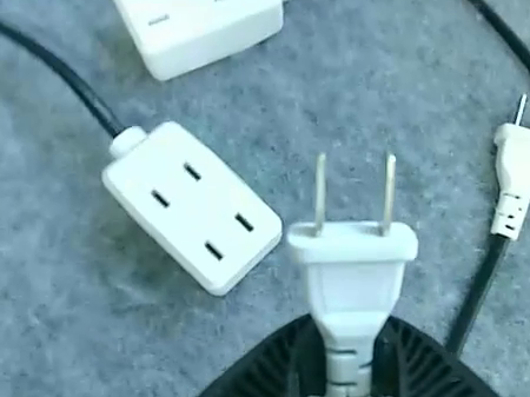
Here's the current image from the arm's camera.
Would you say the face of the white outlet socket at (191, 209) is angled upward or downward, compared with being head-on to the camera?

upward

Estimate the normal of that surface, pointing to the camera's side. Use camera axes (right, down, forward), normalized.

(0.00, -0.28, -0.96)

